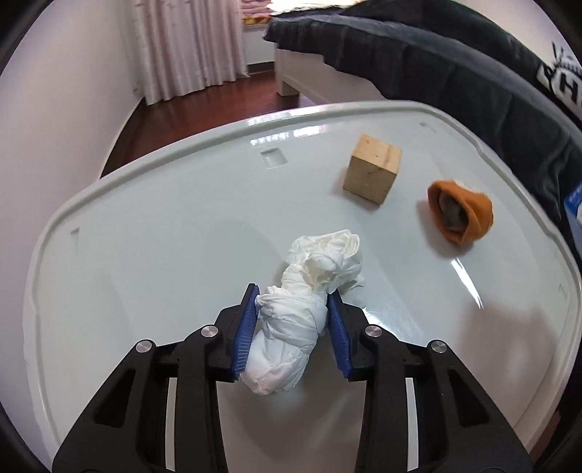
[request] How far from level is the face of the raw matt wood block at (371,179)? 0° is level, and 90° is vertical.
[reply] 83°
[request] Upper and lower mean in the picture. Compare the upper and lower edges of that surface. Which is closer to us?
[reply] The upper edge
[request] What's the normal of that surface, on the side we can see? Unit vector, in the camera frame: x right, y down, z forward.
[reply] [-0.52, 0.77, -0.36]
